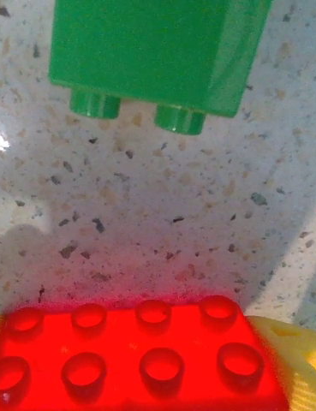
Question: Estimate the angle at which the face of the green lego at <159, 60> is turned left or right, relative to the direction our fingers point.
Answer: 2 deg right

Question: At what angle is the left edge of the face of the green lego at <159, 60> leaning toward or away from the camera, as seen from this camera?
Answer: 7 deg toward

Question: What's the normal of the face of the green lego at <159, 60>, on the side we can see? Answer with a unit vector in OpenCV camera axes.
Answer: (0.12, 0.40, -0.91)

